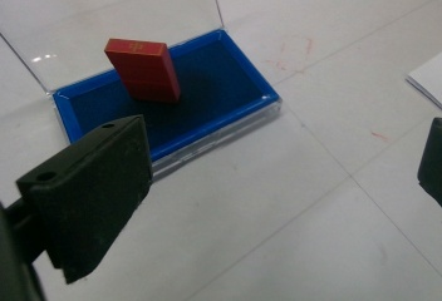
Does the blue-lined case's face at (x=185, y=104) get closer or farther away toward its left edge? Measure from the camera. farther away
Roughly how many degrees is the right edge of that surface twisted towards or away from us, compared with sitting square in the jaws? away by 2 degrees
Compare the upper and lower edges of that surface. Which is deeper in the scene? upper
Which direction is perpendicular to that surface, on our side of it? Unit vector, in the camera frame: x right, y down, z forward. x=-0.11, y=-0.48, z=-0.87
